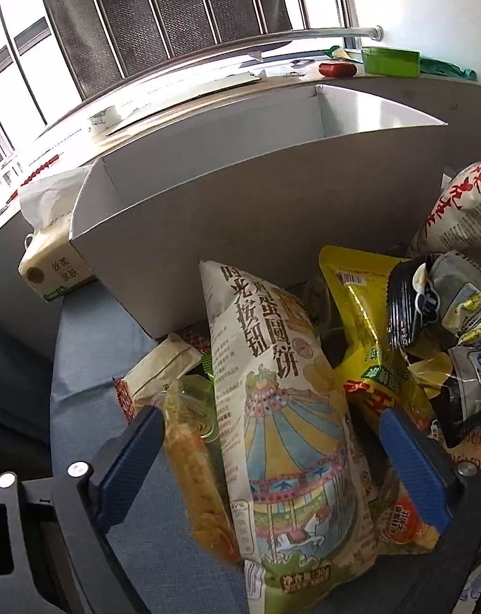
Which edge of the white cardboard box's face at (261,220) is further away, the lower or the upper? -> Lower.
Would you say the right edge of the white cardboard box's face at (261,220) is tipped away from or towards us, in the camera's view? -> Away.
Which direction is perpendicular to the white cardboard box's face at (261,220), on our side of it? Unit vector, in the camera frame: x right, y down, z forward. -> [0.27, 0.70, -0.66]
